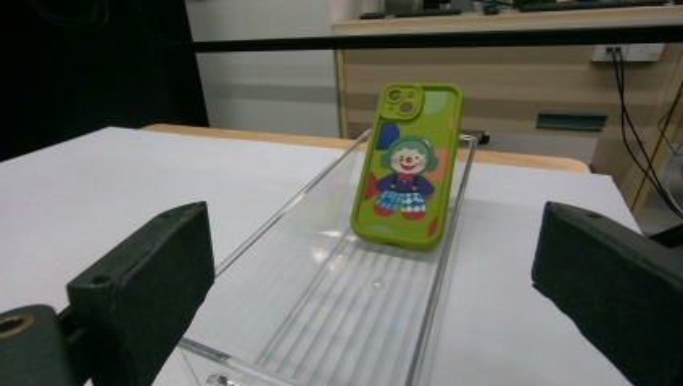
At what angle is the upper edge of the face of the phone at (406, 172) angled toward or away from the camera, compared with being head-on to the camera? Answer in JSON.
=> {"direction": "away", "degrees": 26}
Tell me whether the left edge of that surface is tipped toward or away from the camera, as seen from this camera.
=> Away
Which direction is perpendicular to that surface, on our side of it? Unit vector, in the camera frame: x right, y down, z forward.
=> x=-0.31, y=-0.38, z=-0.87
